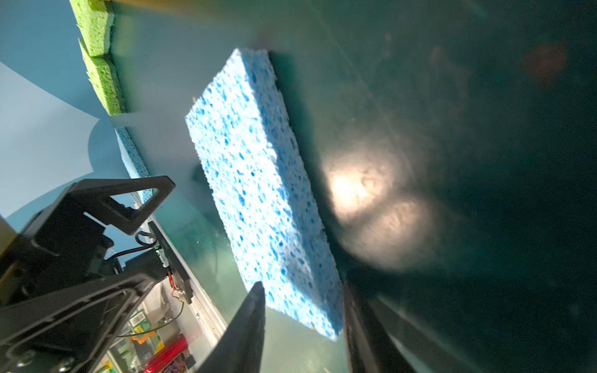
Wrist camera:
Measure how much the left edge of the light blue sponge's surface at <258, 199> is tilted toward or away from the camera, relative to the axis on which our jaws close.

Away by 42 degrees.

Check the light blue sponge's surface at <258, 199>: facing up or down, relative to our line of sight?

Down.

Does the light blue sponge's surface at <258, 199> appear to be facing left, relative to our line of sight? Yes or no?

Yes.

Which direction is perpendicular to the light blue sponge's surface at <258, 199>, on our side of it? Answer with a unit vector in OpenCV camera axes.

[-0.67, 0.32, -0.68]

